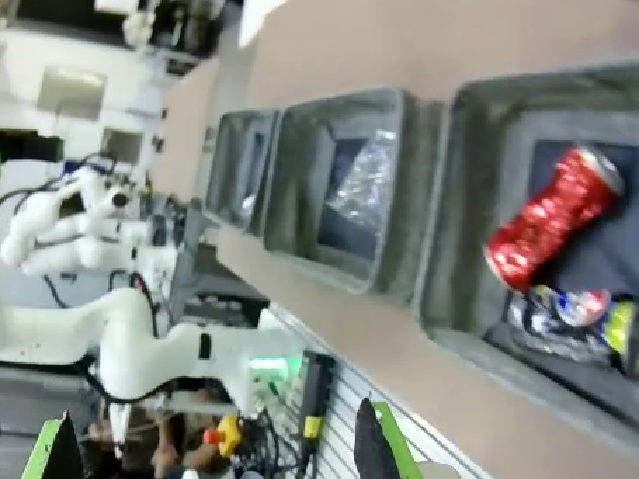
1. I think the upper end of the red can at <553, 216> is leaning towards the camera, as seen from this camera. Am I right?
Yes.
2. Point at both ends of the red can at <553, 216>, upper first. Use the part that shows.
<607, 157> and <495, 274>
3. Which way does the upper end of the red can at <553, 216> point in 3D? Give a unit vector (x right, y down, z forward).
x=0.49, y=-0.64, z=-0.59
